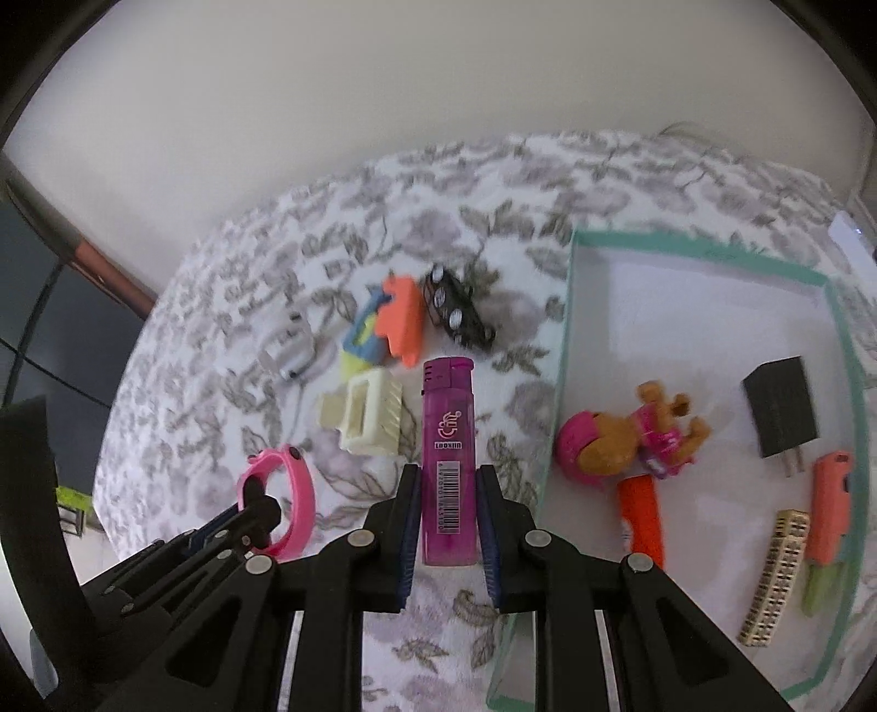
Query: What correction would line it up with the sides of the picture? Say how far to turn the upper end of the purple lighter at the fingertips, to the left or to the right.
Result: turn it to the right by 1°
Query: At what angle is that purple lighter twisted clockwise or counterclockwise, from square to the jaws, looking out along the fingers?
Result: counterclockwise by 1°
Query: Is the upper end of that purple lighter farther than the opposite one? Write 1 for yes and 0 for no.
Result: 1
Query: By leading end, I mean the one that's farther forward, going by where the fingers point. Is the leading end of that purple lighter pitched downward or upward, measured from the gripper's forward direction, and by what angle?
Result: upward by 52°
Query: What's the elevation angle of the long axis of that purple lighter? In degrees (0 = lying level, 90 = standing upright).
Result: 1°
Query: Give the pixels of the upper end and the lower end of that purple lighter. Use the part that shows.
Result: 446,356 and 450,566
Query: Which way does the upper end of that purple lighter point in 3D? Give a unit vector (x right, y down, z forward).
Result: x=-0.01, y=-0.88, z=0.47
